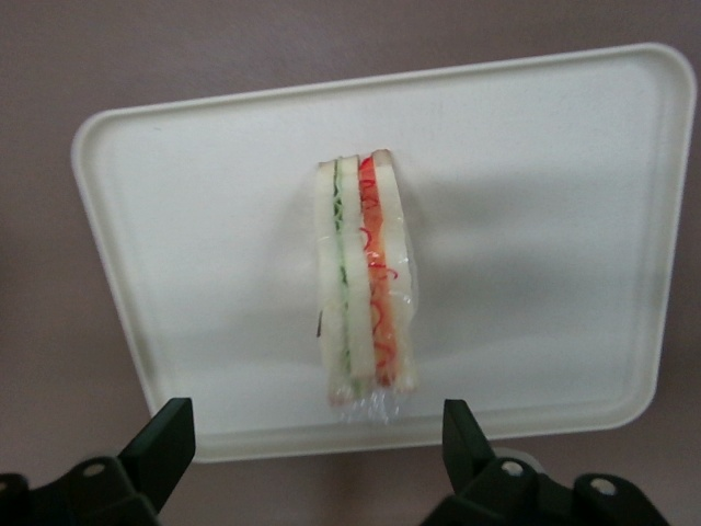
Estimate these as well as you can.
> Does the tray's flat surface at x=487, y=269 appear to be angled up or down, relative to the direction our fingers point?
down
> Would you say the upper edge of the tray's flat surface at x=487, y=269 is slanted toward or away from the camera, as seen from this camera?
toward the camera
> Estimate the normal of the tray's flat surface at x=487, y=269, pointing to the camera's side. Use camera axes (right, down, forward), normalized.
(-0.02, 0.31, -0.95)
